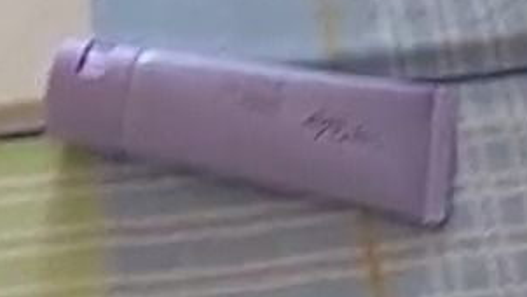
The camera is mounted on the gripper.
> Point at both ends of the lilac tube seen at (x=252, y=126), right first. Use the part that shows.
(x=459, y=165) and (x=45, y=87)
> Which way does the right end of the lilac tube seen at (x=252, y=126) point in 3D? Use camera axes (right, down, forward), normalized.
[0.98, 0.18, 0.04]
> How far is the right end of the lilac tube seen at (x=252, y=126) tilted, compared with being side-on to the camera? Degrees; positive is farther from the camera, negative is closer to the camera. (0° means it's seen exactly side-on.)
1
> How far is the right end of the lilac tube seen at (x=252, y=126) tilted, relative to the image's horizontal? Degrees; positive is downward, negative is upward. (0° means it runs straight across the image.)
11
